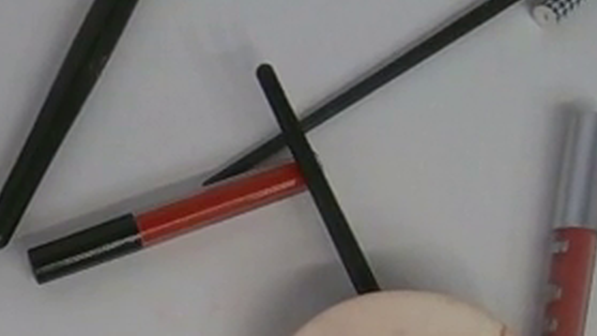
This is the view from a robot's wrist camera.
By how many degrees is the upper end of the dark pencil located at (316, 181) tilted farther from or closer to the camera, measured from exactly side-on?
6 degrees farther.
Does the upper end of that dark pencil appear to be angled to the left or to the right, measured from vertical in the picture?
Left.
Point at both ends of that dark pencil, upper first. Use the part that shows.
(261, 65) and (369, 294)
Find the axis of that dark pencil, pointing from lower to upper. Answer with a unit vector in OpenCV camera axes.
x=-0.44, y=-0.89, z=0.11
